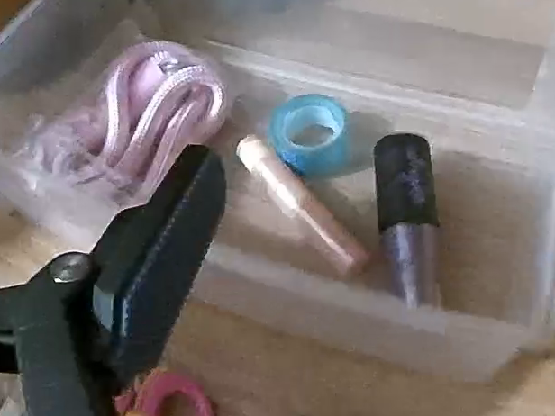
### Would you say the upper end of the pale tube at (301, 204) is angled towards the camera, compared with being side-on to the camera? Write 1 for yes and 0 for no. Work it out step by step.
Ends: upper (242, 137); lower (361, 268)
Axis, lower to upper (right, down, forward): x=-0.55, y=-0.66, z=0.51
Result: 0

